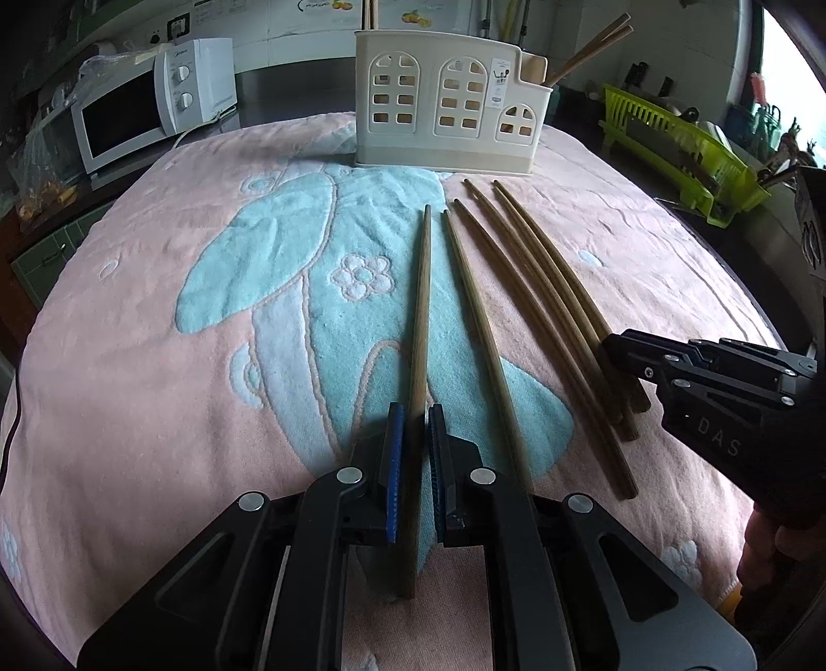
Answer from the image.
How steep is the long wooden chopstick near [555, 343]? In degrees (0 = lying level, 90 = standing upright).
1°
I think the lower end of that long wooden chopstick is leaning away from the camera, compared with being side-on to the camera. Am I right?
no
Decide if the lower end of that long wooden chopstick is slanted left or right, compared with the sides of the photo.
right
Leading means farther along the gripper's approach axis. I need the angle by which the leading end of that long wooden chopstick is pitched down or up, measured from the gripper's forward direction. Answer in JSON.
{"direction": "up", "degrees": 38}
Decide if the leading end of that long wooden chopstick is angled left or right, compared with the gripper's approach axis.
left
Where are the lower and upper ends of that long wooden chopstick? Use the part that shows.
[631, 499] and [457, 198]
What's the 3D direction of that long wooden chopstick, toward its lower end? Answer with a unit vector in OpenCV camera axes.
(0.26, 0.78, -0.57)
